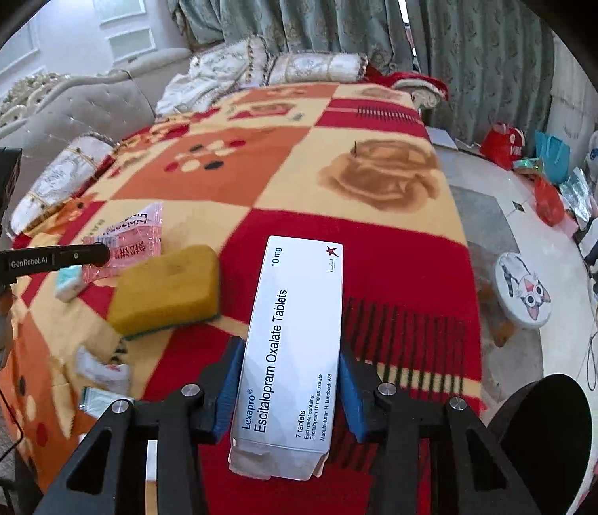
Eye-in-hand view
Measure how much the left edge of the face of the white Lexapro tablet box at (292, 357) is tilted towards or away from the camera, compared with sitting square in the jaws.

Away from the camera by 5 degrees.

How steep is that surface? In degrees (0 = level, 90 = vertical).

6 degrees.

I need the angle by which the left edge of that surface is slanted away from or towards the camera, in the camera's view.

Away from the camera by 2 degrees.

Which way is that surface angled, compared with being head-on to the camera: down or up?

Up.

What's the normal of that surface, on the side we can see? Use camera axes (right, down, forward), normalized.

[-0.02, -0.59, -0.80]

